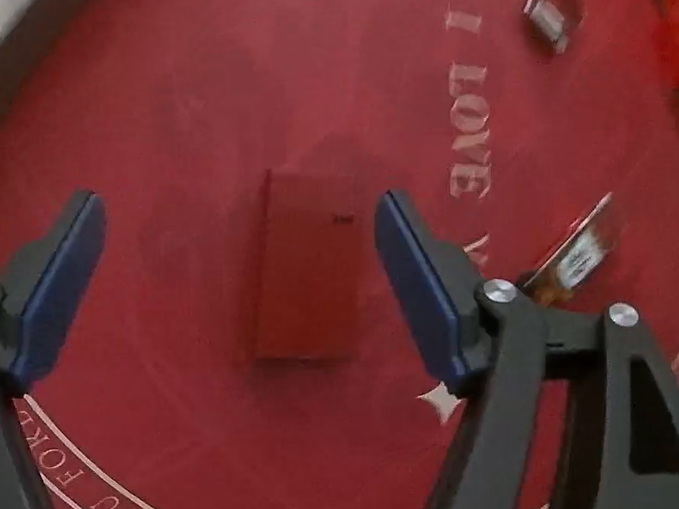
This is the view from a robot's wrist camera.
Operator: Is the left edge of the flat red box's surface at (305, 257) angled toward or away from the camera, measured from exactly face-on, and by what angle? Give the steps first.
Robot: Normal (right, down, forward): x=0.23, y=-0.08, z=-0.97
Result: 9 degrees toward.
